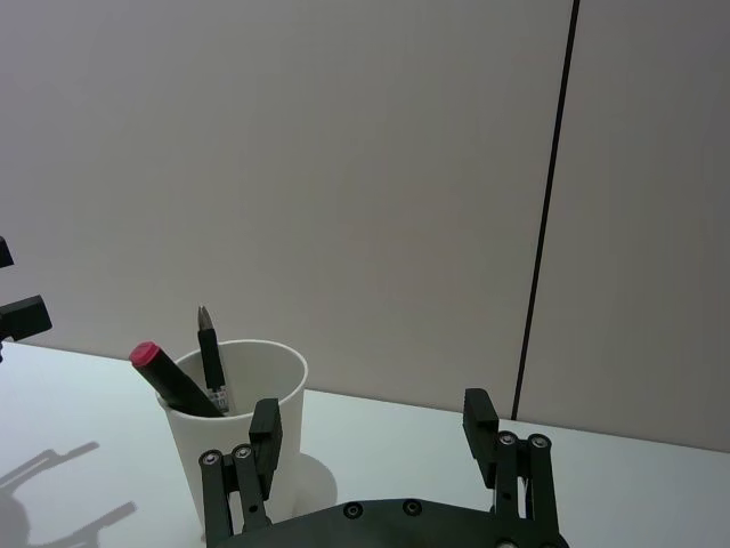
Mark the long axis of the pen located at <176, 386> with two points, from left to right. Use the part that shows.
<134, 349> and <216, 421>
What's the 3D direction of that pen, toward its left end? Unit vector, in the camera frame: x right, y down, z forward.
(-0.35, -0.69, -0.63)
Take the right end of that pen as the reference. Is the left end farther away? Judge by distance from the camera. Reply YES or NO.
NO
